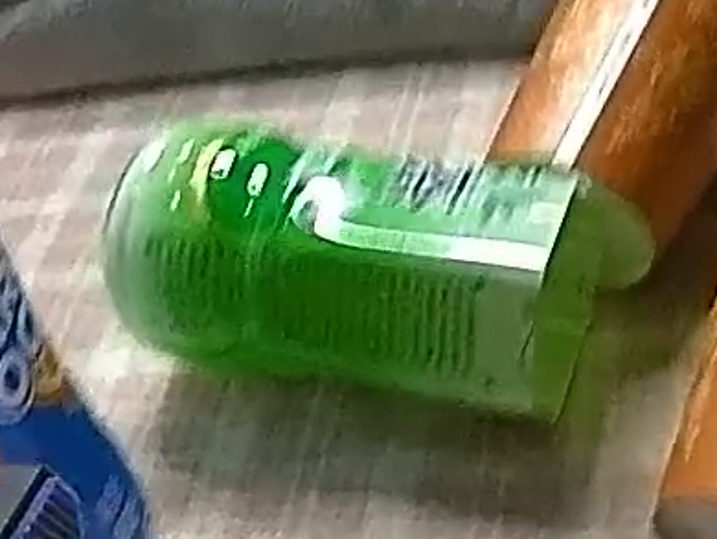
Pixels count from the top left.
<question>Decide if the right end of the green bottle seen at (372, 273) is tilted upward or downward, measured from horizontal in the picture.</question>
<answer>down</answer>
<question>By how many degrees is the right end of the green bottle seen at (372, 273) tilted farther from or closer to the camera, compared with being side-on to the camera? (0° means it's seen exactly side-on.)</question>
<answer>21 degrees closer</answer>
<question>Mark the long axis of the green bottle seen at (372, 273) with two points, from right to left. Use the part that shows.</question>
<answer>(640, 318) and (104, 225)</answer>
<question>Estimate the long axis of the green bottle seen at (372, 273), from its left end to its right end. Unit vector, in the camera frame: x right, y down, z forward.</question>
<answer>x=0.93, y=0.16, z=-0.34</answer>
